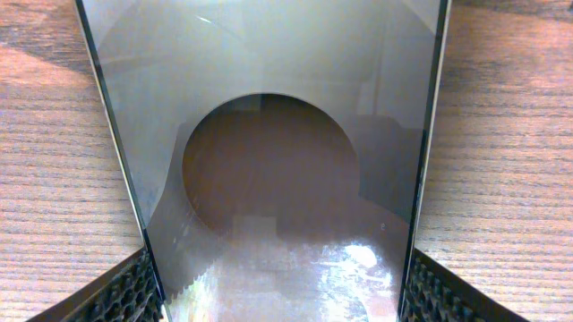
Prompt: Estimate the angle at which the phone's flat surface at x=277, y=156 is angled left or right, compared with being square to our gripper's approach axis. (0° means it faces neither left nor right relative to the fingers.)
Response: 0 deg

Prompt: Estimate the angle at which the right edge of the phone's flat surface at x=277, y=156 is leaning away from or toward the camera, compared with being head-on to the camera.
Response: 3 deg toward

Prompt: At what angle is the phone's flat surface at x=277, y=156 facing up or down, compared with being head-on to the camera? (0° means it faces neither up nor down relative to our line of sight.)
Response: 19 deg down

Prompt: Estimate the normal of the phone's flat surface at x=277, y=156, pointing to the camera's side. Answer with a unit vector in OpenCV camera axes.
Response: x=-0.01, y=0.34, z=-0.94

